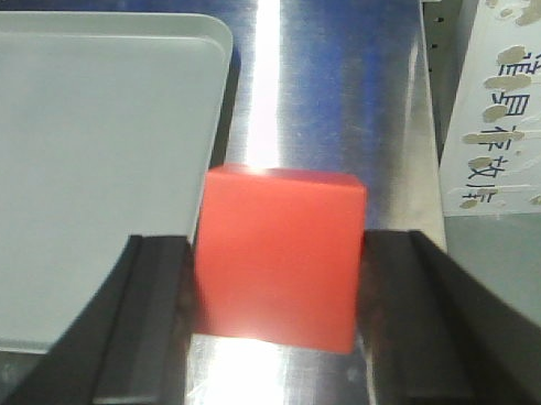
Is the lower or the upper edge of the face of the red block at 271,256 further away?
The lower edge

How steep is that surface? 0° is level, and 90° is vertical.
40°

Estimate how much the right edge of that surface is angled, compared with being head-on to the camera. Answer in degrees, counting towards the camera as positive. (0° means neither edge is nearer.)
5

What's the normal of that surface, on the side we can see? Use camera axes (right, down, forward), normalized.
x=-0.09, y=0.15, z=-0.99

